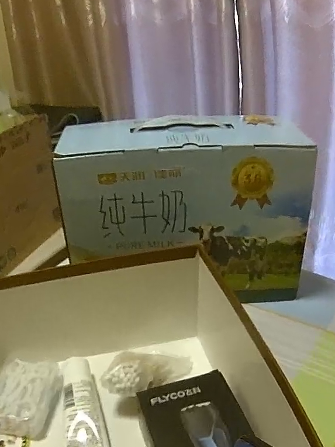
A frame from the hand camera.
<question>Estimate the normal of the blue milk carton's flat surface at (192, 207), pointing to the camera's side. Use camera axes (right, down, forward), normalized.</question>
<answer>[0.10, 0.46, -0.88]</answer>
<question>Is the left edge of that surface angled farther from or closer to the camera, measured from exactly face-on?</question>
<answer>closer</answer>
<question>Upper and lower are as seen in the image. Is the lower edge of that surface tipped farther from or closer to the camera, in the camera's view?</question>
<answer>farther</answer>
